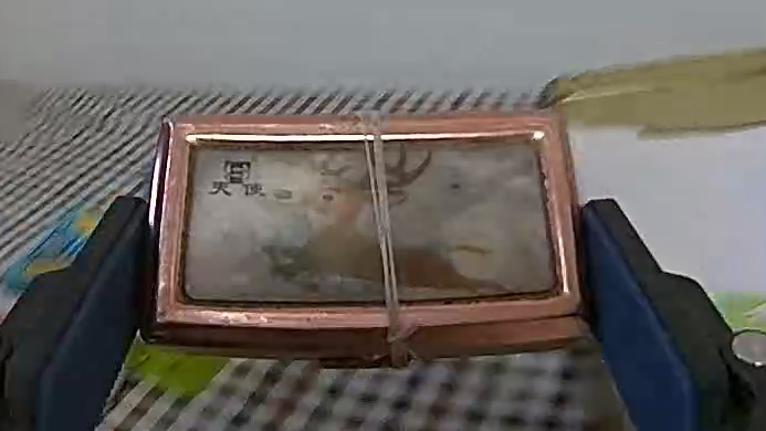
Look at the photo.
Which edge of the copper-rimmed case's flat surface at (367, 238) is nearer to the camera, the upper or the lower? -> Lower.
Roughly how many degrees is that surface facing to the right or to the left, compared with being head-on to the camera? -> 0 degrees.
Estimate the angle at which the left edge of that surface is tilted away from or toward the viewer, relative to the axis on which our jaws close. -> Away by 1 degree.
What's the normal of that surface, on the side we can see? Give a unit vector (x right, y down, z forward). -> (0.02, -0.31, -0.95)
